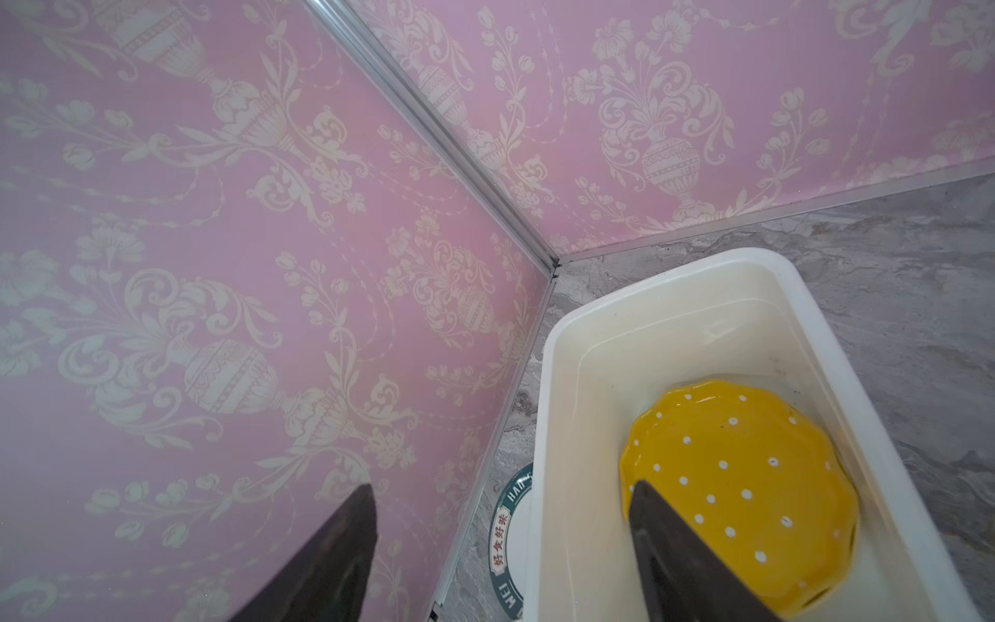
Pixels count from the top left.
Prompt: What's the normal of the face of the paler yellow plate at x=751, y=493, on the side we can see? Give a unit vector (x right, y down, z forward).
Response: x=-0.67, y=-0.55, z=-0.50

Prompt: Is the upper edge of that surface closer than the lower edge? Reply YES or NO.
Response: NO

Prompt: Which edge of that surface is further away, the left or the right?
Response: Left

